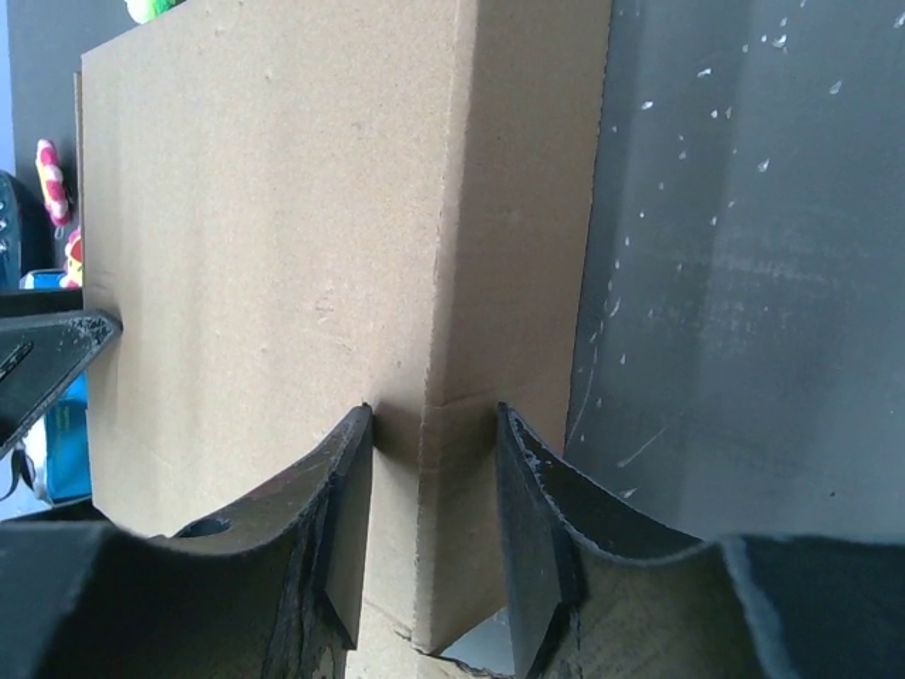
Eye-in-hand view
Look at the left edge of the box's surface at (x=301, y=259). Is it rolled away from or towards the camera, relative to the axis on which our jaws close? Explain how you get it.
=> Normal (right, down, forward): x=-0.66, y=0.08, z=-0.75
Line between the fingertips: x=1.00, y=0.01, z=0.01
Result: Away.
